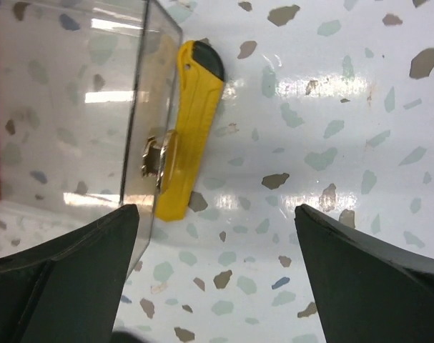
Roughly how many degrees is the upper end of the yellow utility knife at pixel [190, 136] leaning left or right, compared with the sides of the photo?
right by 13°
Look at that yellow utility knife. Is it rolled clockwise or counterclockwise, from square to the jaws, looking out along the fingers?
clockwise
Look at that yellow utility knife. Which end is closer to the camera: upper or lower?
the upper end
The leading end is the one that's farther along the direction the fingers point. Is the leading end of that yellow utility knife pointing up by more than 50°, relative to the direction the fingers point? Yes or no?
yes
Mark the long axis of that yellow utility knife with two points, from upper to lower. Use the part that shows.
[212, 44] and [170, 221]
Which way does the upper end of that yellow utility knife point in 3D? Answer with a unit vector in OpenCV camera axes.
[0.26, -0.91, -0.33]
